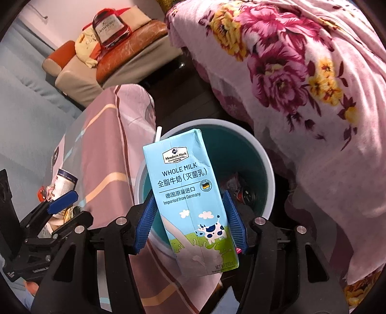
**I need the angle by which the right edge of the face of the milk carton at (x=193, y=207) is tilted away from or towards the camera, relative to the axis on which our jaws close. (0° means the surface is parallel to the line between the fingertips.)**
4 degrees towards

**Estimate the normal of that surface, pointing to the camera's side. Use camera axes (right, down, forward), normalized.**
x=-0.06, y=-0.12, z=-0.99

